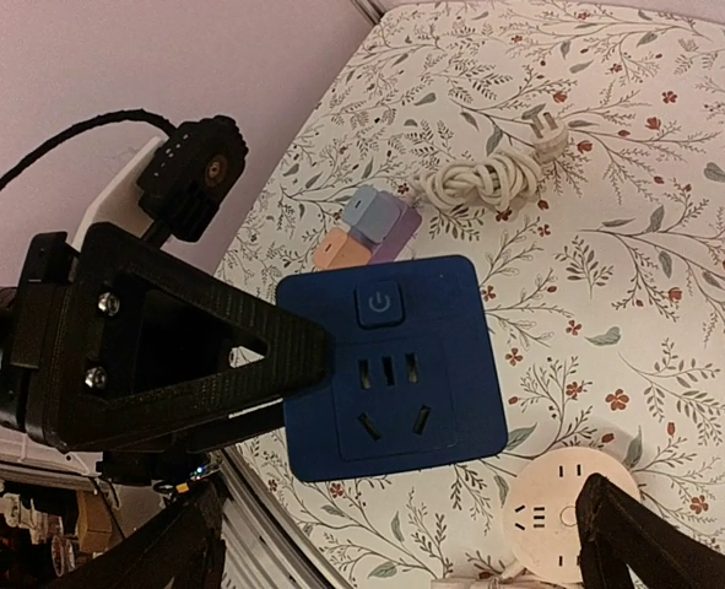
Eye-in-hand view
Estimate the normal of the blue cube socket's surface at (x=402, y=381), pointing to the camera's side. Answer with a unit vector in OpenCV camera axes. [-0.07, -0.32, -0.94]
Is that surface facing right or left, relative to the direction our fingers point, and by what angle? 1 degree right.
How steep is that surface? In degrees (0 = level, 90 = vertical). 32 degrees.
